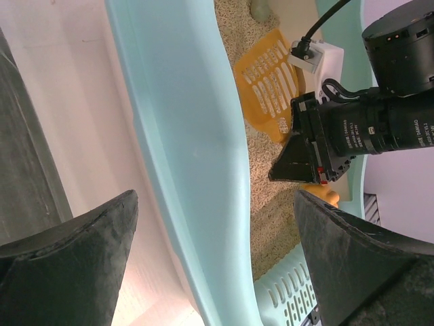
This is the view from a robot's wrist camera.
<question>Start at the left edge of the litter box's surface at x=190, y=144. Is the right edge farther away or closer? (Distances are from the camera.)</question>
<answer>Closer</answer>
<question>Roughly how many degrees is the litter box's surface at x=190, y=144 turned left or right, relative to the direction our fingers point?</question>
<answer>34 degrees left</answer>
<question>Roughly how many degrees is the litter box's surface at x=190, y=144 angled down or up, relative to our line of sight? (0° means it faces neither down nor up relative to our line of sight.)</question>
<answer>17 degrees down</answer>
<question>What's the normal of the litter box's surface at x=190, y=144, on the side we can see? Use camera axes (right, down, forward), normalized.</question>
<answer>(-0.51, 0.29, -0.81)</answer>
